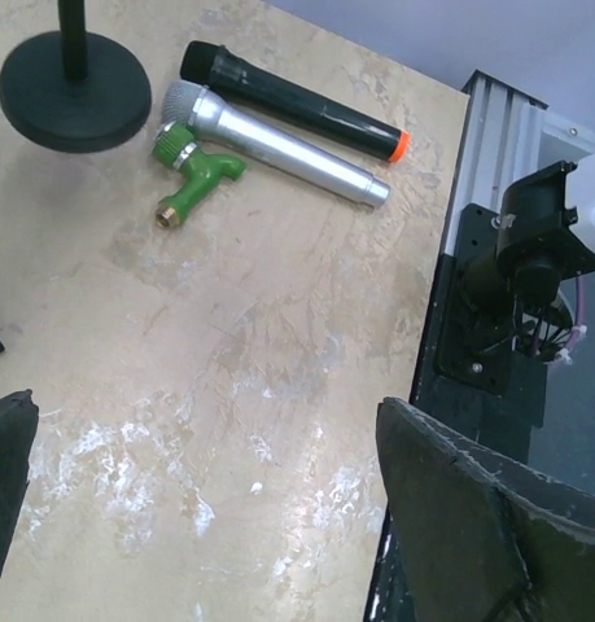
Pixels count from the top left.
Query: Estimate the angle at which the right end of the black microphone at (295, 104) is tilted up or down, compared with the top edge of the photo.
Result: Down by 24°
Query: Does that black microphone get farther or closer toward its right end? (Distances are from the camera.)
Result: Farther
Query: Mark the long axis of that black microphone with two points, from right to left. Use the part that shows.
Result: (403, 153) and (184, 55)
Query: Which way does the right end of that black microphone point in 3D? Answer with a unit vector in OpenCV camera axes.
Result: x=0.90, y=0.33, z=0.29
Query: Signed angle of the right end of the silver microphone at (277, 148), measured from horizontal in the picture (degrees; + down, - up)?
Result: 25
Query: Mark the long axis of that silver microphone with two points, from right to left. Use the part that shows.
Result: (386, 199) and (165, 96)
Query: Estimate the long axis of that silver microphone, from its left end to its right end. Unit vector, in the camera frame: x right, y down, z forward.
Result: x=0.89, y=0.37, z=0.25
